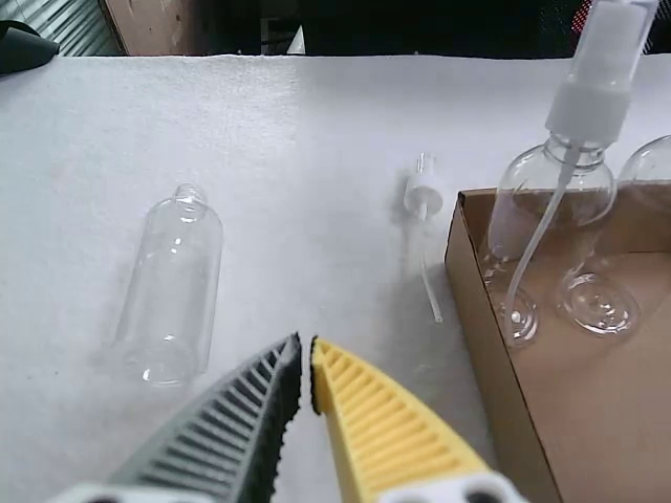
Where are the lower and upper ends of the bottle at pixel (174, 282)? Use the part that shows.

(158, 384) and (189, 184)

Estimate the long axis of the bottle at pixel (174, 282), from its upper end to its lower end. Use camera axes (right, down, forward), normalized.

[0.11, 0.74, -0.67]

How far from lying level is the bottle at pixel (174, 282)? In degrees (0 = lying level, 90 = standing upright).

0 degrees

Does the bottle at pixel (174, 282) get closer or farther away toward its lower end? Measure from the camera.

Closer

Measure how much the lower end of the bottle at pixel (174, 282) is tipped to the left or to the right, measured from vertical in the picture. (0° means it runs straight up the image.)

Left by 9 degrees

